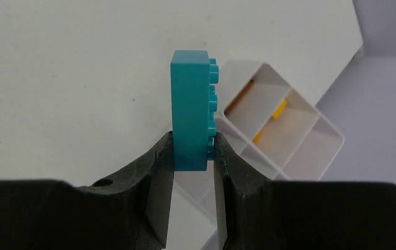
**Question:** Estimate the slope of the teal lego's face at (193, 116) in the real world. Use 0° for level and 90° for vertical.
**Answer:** 32 deg

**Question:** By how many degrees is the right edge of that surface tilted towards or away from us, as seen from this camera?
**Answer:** Towards by 4 deg

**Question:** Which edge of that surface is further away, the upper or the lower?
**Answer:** Lower

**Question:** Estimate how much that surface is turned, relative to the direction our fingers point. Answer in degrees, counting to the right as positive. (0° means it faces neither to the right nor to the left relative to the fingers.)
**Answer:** -1

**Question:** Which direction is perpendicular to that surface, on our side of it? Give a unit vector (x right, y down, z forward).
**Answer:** x=-0.04, y=0.46, z=-0.89

